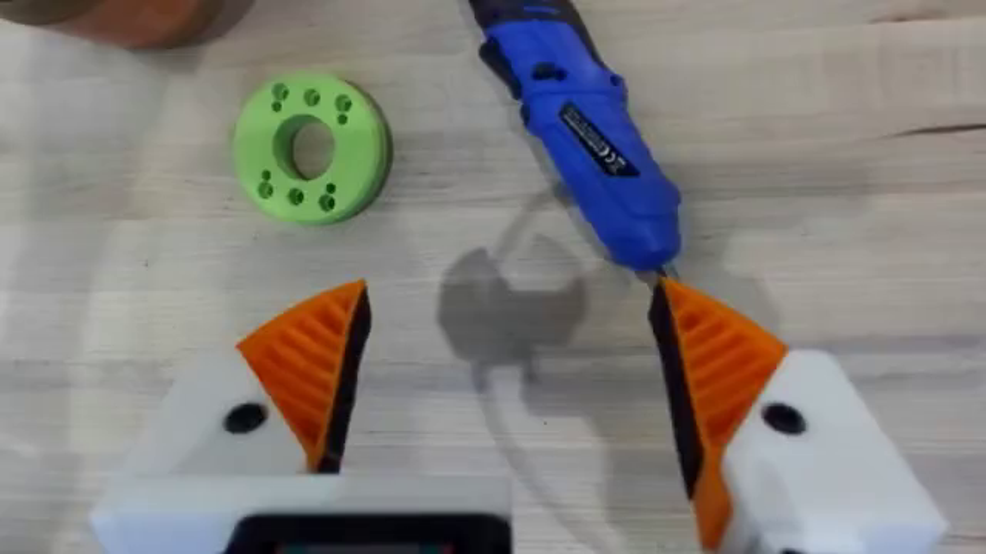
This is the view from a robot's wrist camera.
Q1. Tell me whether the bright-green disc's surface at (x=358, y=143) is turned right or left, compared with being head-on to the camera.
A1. Left

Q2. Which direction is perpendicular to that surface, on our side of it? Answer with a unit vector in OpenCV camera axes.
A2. [-0.14, 0.08, -0.99]

